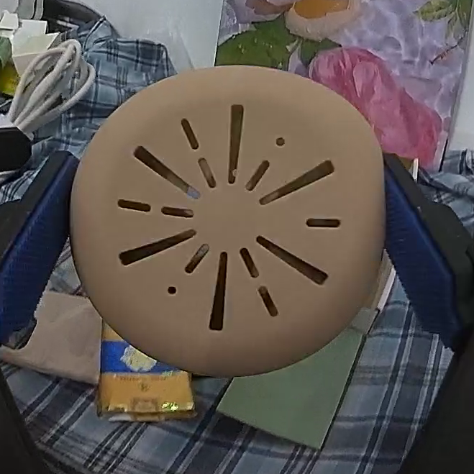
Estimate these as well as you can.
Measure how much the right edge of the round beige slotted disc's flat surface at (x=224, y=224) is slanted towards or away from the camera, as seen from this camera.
towards by 5°
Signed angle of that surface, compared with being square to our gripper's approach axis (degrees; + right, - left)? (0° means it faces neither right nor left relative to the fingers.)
-7
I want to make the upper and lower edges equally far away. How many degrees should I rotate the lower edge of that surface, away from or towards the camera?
turn it away from the camera by 1°
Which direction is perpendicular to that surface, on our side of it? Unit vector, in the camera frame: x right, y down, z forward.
[-0.05, 0.00, -1.00]
